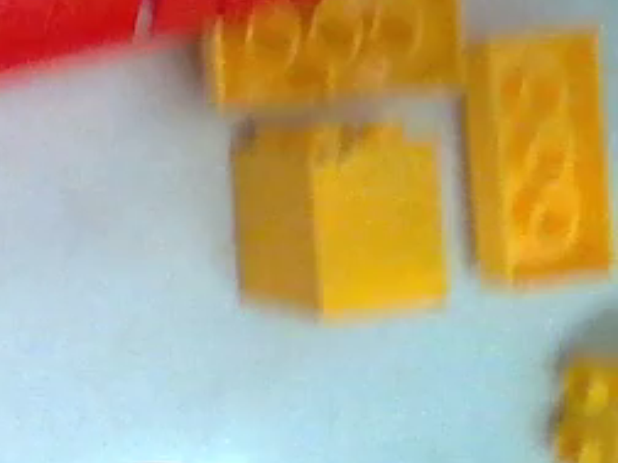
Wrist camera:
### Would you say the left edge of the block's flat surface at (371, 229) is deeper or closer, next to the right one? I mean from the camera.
Closer.

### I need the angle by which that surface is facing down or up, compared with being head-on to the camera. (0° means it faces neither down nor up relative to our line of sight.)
Down by 5°.

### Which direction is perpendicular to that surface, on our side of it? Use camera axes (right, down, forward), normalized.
[0.57, 0.07, -0.82]

